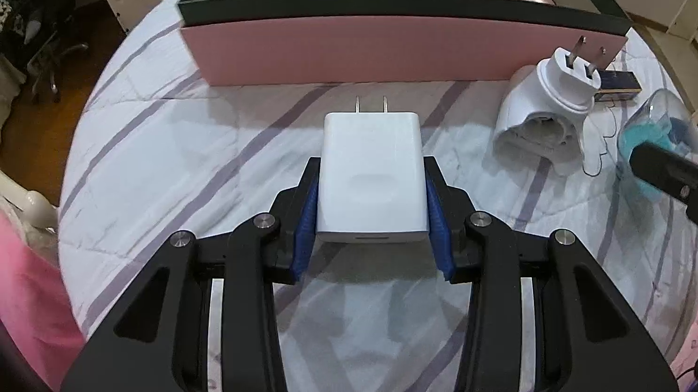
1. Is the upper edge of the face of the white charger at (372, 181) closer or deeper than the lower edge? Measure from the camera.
deeper
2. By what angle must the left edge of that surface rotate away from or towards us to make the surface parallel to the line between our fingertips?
0°
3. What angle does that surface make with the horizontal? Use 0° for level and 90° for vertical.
3°
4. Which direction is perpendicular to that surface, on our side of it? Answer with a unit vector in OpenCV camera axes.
[-0.05, -0.27, -0.96]
